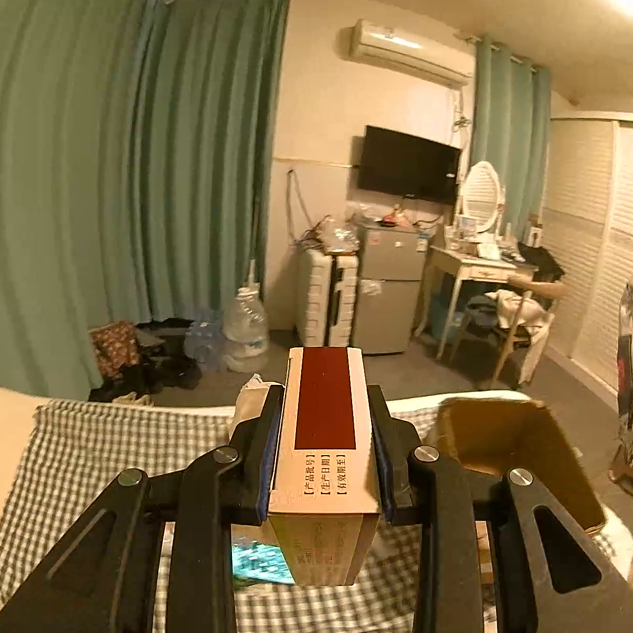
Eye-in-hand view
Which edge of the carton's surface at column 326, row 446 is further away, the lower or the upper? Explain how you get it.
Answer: Normal (right, down, forward): (-0.05, -0.85, -0.52)
Result: Upper
